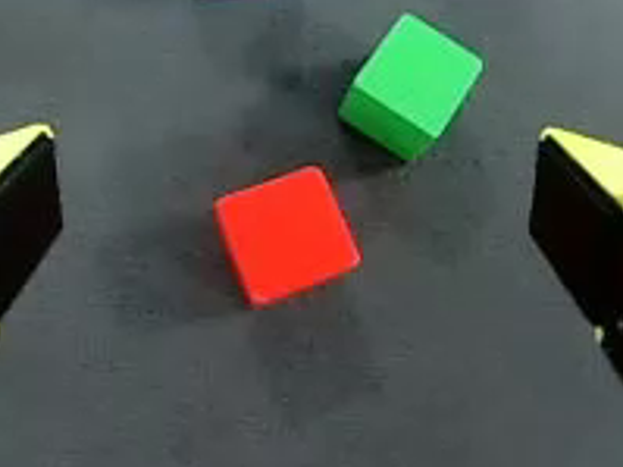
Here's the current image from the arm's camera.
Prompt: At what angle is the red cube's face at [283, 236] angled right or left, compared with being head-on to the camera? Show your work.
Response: Normal (right, down, forward): [0.12, -0.16, -0.98]
Result: 4 degrees right

